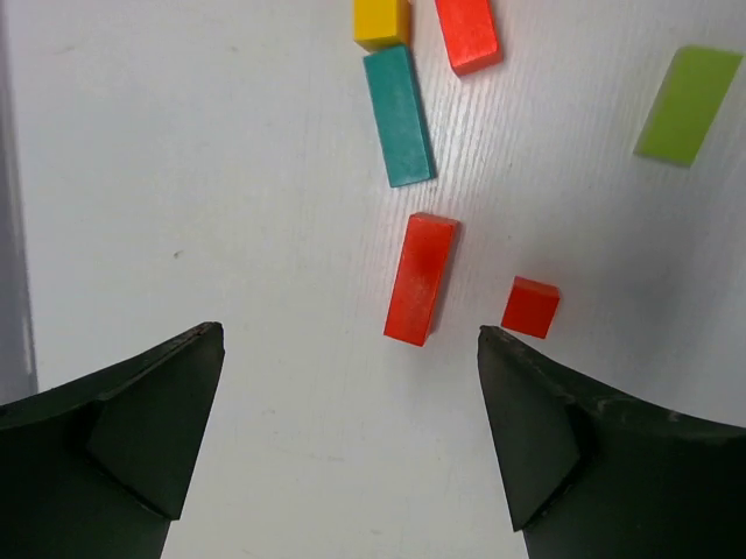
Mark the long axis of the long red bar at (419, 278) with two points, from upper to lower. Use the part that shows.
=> (435, 214) and (404, 342)
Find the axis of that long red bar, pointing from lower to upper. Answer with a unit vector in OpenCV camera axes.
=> (0.20, -0.94, -0.27)
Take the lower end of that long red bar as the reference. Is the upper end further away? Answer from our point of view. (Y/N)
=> N
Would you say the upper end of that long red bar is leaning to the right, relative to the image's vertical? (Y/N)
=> Y
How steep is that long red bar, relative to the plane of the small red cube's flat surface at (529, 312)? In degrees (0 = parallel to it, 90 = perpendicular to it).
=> 0 degrees
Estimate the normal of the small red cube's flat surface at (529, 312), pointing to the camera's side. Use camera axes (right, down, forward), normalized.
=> (-0.32, 0.20, -0.93)
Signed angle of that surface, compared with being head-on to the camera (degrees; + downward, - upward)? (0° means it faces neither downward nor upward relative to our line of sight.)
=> 15
